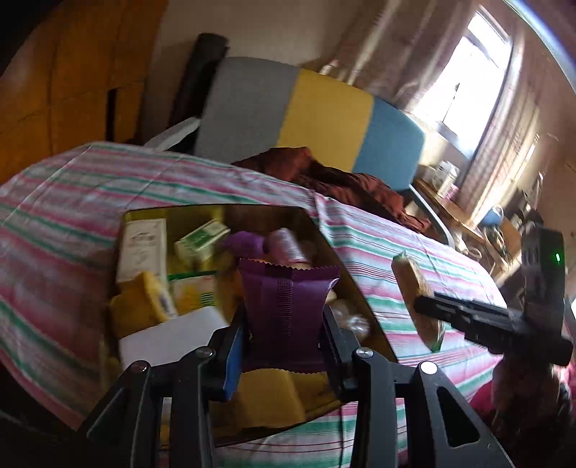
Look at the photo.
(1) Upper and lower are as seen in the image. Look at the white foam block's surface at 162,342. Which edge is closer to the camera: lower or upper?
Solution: the lower edge
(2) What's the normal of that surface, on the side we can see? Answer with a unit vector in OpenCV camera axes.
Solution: x=-0.01, y=-0.94, z=-0.35
